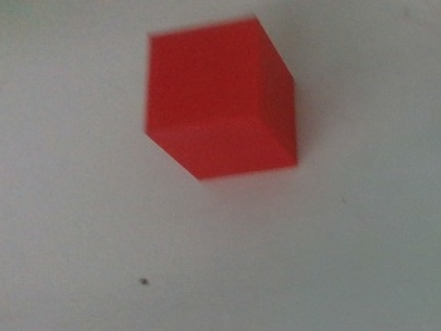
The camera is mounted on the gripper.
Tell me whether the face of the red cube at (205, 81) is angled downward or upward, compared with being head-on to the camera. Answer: Upward.
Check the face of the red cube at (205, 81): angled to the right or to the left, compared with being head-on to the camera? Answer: To the left.
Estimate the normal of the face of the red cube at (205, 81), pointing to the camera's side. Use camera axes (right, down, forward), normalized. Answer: (-0.38, -0.41, -0.83)
